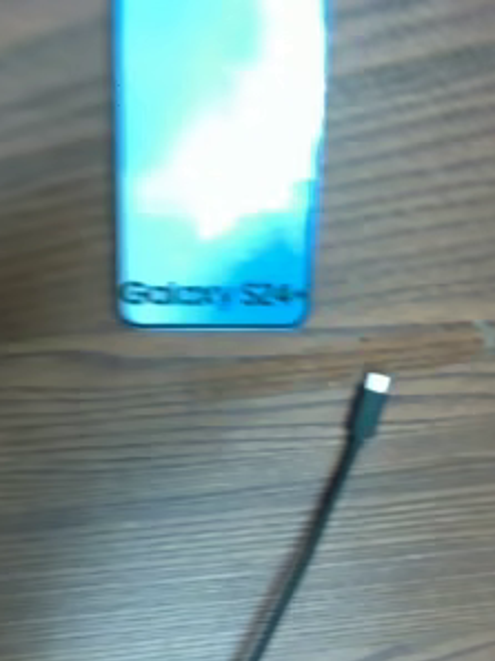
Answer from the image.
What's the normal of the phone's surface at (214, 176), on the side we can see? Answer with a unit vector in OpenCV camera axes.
(0.14, 0.19, -0.97)
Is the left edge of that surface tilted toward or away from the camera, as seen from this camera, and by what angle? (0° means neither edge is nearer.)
6 degrees toward.
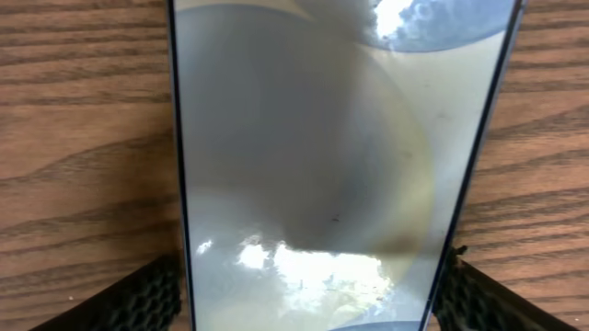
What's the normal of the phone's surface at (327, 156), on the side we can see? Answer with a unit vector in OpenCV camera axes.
(0.00, 0.33, -0.94)
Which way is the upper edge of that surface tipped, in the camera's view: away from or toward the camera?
Toward.
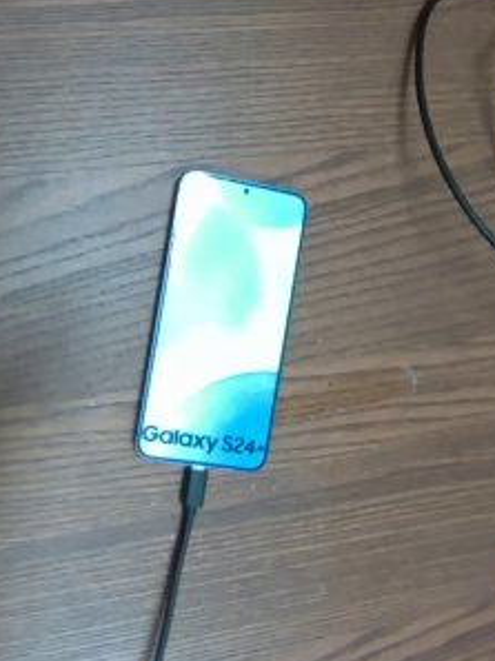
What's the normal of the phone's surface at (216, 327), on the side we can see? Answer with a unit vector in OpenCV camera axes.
(0.34, 0.06, -0.94)
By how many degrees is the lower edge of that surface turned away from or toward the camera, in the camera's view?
3 degrees away.
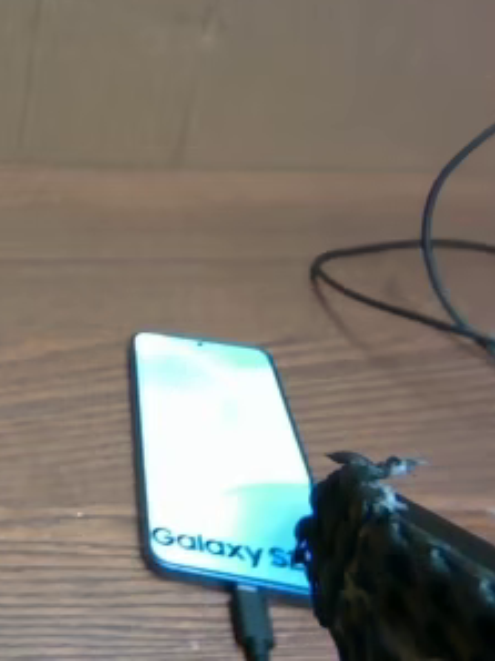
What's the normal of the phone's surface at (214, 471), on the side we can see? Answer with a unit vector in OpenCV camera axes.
(0.26, -0.81, -0.53)
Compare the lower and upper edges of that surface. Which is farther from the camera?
Upper.
